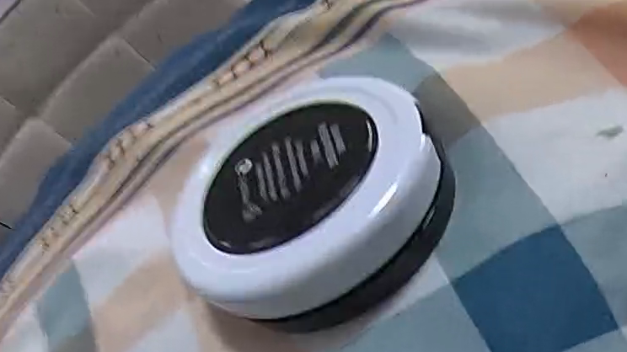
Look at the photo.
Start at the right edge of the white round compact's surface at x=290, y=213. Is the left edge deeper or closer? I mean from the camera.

Deeper

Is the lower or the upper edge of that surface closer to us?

Lower

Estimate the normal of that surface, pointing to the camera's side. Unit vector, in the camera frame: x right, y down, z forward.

[-0.44, -0.54, -0.71]

